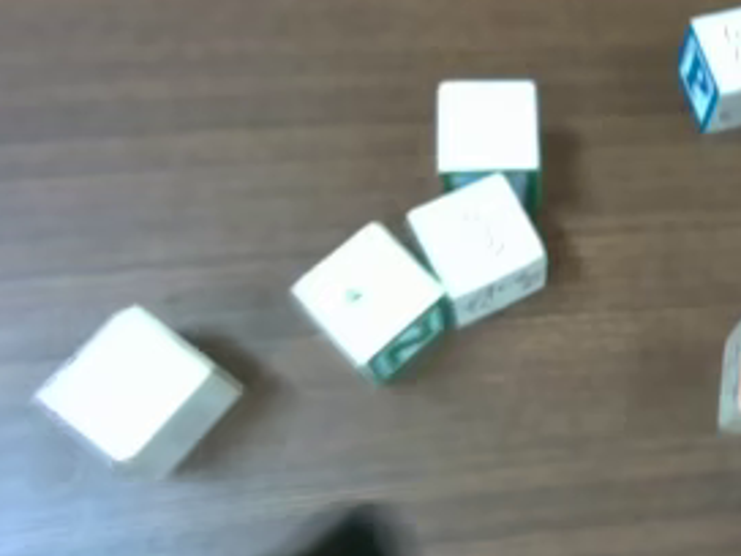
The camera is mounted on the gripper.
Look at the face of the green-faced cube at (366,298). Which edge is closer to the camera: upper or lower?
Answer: The lower edge.
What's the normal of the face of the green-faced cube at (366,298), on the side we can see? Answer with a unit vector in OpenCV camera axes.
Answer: x=-0.18, y=-0.28, z=-0.94
